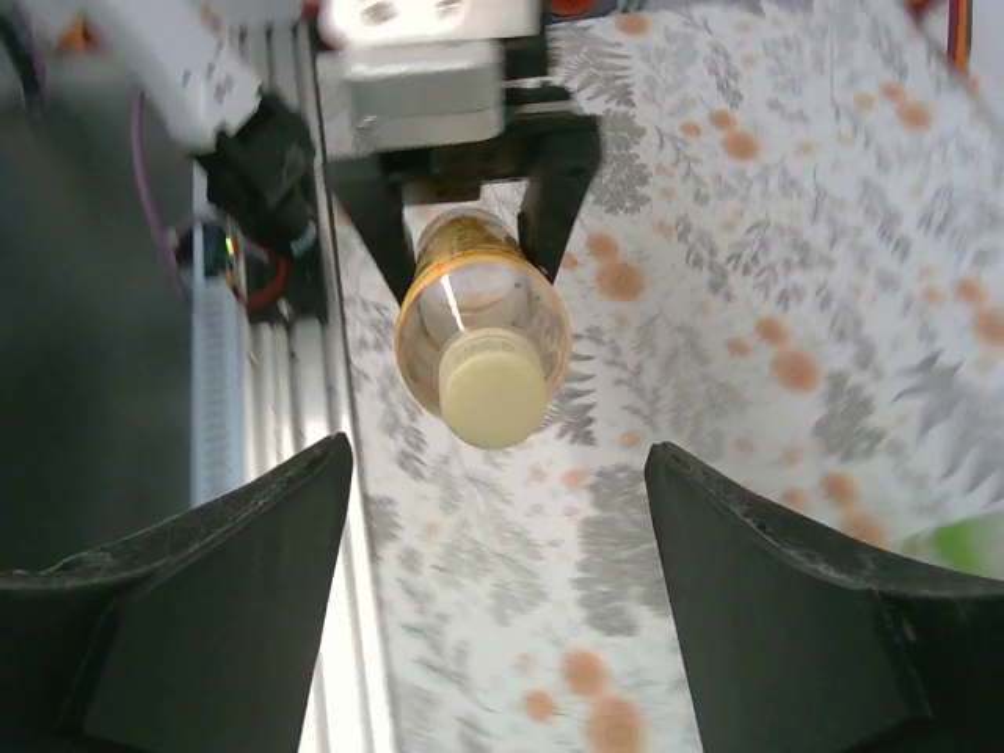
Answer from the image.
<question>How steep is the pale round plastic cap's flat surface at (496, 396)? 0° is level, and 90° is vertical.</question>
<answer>40°.</answer>
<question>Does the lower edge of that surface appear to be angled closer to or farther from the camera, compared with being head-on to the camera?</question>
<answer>Farther from the camera.</answer>
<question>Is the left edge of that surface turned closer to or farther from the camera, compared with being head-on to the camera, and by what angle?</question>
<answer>4° closer to the camera.</answer>
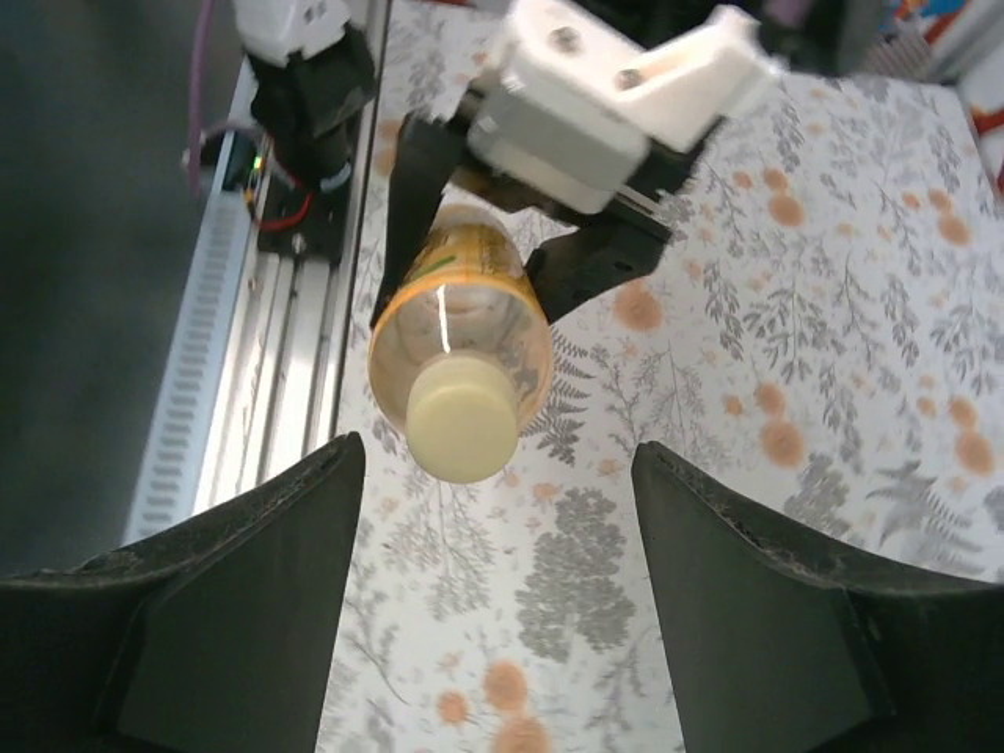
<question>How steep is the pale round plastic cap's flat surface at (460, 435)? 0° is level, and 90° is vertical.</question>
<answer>45°.</answer>
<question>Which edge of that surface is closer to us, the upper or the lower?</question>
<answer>The upper edge.</answer>
